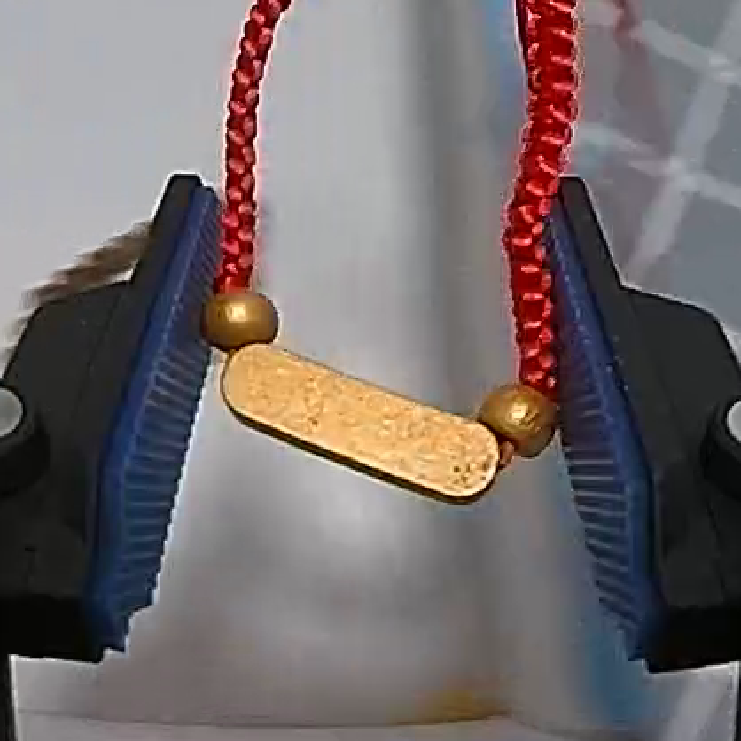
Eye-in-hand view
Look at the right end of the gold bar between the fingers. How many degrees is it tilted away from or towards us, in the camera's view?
towards us by 4°
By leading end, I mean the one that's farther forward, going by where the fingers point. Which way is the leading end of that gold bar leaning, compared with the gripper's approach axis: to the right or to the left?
to the left
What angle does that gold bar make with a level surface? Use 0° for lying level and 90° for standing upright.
3°
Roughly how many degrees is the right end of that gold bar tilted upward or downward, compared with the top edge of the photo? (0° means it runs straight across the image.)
downward by 22°
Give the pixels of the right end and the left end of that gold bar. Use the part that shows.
(501, 481) and (219, 368)
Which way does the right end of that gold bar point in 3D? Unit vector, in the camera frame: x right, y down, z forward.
[0.92, 0.38, -0.08]
